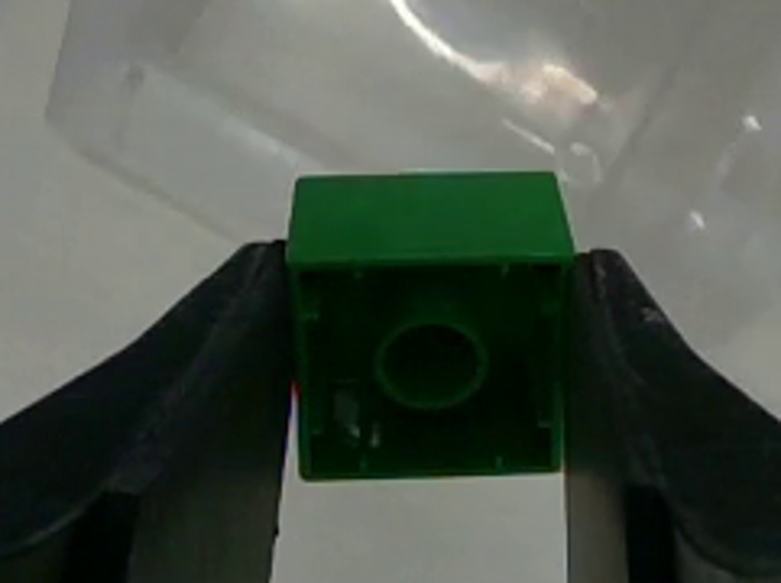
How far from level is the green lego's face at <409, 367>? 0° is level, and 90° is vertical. 25°
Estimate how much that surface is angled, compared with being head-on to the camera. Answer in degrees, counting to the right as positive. -2
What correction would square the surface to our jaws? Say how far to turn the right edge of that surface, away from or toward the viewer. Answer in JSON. {"turn": "toward", "degrees": 1}
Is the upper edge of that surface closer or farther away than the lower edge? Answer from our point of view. Closer
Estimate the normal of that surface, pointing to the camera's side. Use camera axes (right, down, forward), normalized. (-0.04, 0.49, -0.87)
